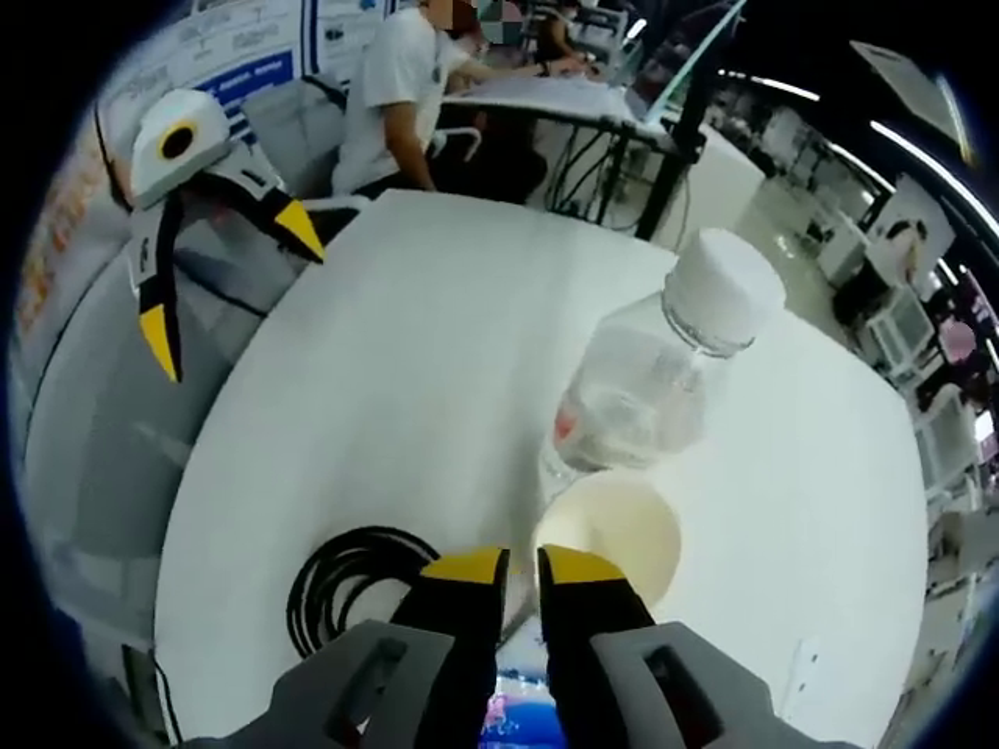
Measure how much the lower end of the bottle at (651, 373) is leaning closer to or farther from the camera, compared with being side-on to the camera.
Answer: 44 degrees farther from the camera.
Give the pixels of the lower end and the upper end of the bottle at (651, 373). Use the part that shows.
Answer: (536, 491) and (752, 246)
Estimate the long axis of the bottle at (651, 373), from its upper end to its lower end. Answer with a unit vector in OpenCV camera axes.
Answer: [-0.25, 0.62, 0.74]
